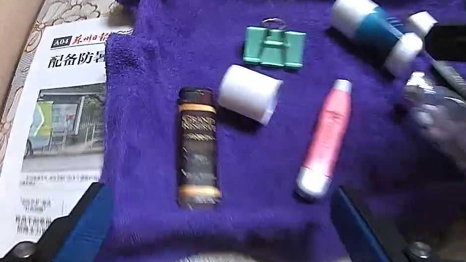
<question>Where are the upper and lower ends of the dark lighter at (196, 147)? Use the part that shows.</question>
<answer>(195, 87) and (199, 208)</answer>
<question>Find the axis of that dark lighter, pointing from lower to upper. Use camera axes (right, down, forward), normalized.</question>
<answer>(-0.09, -0.86, 0.51)</answer>
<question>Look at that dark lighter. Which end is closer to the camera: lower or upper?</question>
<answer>Lower.</answer>
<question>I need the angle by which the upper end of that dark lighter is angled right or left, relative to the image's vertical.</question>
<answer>Left by 2 degrees.</answer>
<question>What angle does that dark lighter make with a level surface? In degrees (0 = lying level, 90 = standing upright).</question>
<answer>3 degrees.</answer>
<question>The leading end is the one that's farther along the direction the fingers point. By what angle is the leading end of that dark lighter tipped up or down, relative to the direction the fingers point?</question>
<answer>Up by 39 degrees.</answer>
